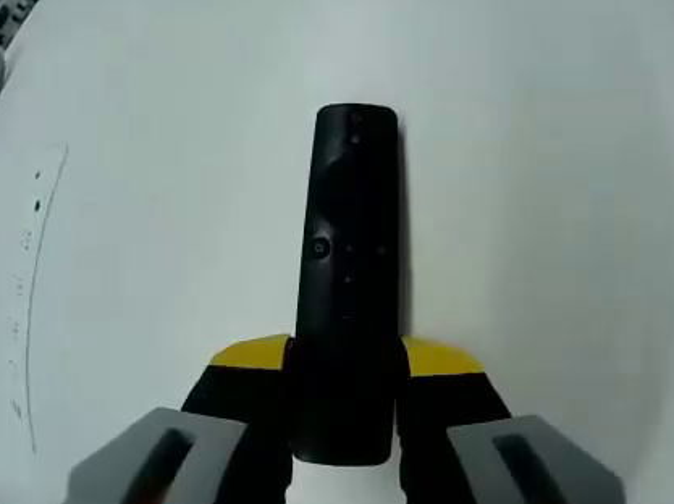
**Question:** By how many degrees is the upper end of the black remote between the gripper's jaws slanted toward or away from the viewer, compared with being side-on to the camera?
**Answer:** 10 degrees away from the viewer

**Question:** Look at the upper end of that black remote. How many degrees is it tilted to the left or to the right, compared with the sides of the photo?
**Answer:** 4 degrees to the right

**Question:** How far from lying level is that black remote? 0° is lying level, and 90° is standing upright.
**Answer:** 6 degrees

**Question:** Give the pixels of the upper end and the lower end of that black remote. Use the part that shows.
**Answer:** (360, 104) and (334, 464)

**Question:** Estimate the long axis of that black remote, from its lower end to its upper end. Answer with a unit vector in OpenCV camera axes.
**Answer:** x=0.08, y=-0.97, z=0.22

